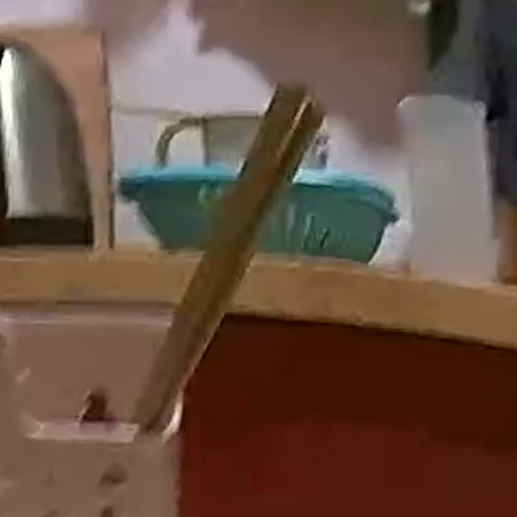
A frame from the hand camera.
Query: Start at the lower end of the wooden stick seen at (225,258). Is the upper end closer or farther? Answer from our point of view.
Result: closer
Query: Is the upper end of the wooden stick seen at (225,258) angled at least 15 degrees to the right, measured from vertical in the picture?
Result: yep
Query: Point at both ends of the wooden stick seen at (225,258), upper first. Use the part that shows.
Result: (304,90) and (140,428)
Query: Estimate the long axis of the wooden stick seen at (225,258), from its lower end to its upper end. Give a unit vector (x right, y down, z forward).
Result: [0.45, -0.84, -0.32]
